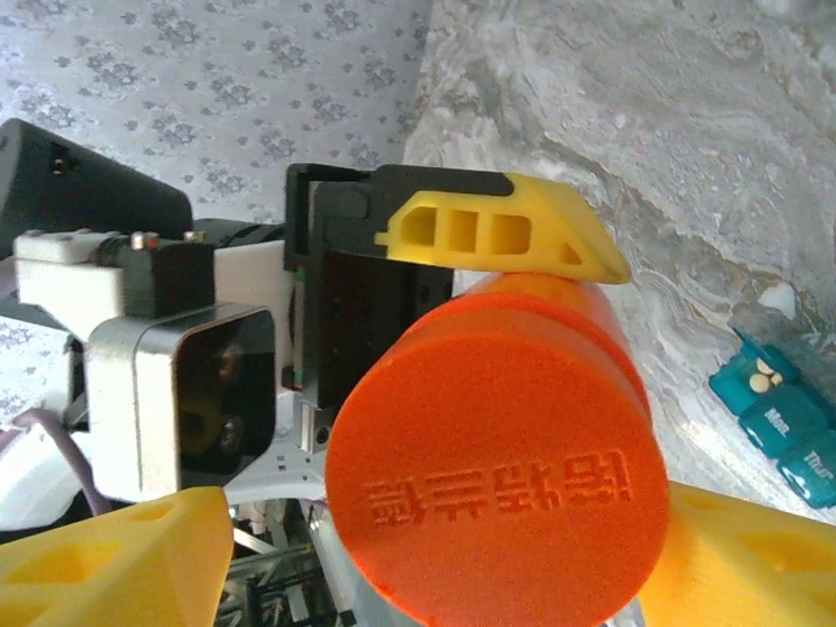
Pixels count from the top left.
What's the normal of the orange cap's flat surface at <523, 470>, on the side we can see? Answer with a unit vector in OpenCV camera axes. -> x=-0.20, y=0.24, z=-0.95
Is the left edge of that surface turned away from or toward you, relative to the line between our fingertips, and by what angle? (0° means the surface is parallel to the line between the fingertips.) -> 12° away
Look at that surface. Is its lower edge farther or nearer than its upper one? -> farther
